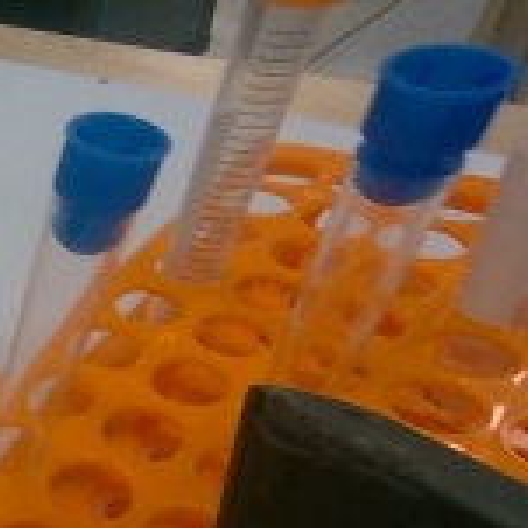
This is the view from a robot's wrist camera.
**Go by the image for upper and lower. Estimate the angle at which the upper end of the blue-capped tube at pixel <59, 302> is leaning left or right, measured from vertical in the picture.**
Right by 19°.

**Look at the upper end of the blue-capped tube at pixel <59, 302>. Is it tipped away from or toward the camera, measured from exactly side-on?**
Toward the camera.

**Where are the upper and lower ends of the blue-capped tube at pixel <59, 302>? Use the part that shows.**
<124, 114> and <1, 471>

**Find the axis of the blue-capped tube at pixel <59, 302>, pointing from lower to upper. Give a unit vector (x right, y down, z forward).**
x=0.36, y=-0.76, z=-0.54

